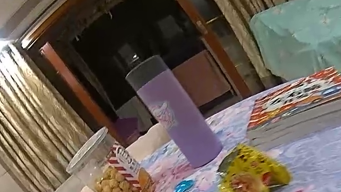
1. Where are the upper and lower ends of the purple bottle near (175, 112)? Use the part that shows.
(139, 64) and (211, 160)
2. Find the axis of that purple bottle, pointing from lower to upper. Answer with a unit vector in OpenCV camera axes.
[-0.58, -0.81, -0.04]
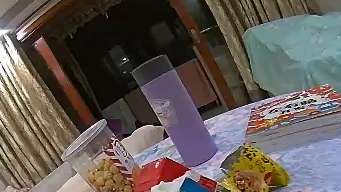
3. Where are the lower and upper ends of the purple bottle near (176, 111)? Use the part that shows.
(202, 163) and (149, 60)
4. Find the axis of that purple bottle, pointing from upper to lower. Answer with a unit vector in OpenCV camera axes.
[0.45, 0.89, 0.05]
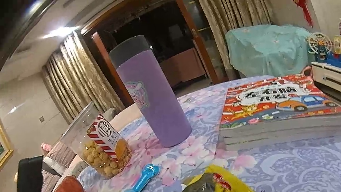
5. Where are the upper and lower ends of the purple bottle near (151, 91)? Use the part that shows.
(123, 41) and (181, 142)
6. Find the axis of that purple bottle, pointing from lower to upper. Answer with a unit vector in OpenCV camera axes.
[-0.47, -0.87, -0.17]
